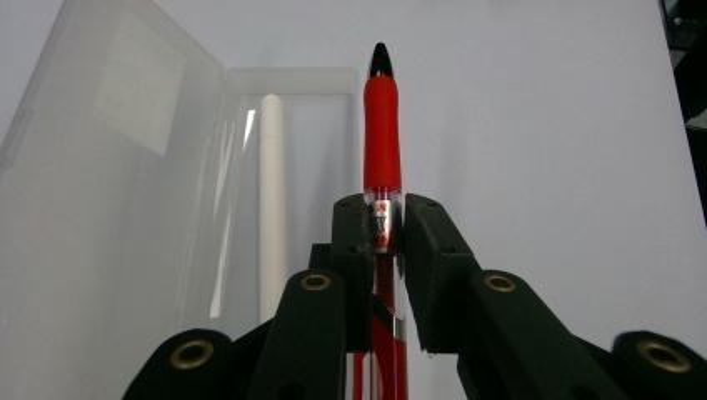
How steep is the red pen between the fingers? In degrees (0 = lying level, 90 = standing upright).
8 deg
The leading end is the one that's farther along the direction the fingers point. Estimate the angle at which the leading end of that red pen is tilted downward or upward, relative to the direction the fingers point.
59 deg up
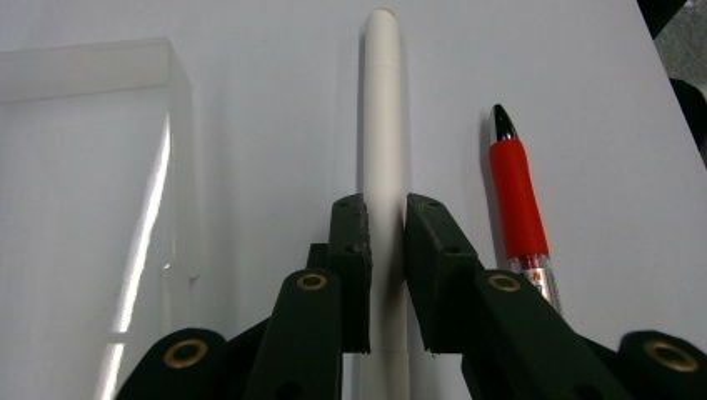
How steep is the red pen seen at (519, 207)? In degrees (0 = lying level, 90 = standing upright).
1 deg
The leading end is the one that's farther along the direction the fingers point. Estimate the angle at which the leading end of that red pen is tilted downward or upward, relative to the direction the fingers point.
51 deg up
